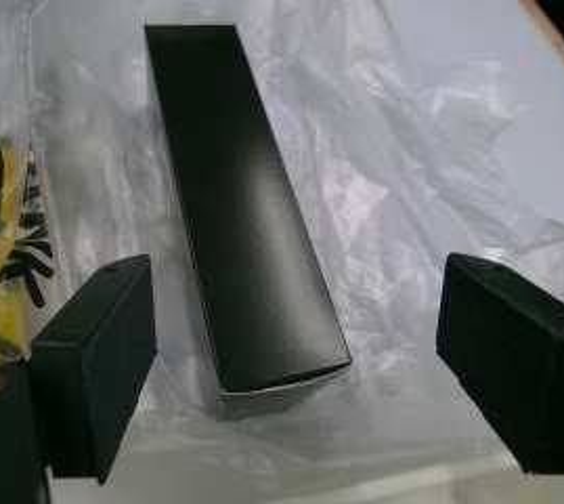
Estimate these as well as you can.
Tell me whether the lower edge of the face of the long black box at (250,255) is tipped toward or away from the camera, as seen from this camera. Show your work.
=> Normal (right, down, forward): [0.26, -0.46, -0.85]
Result: toward
